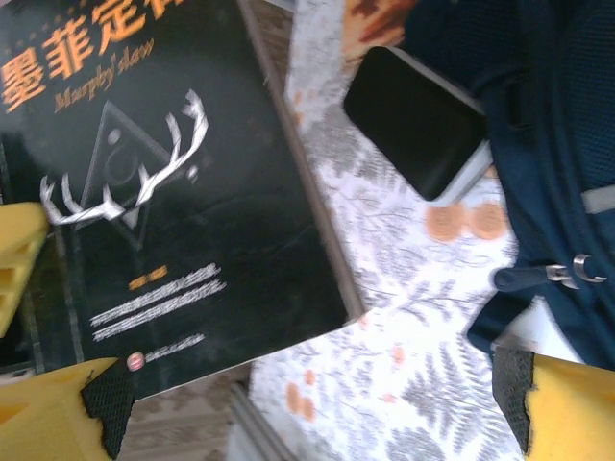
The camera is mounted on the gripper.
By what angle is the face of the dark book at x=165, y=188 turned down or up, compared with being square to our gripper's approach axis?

up by 32 degrees

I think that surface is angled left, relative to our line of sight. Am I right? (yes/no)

yes

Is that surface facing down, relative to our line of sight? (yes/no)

no

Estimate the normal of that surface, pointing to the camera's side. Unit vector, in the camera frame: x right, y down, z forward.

[-0.35, -0.11, -0.93]

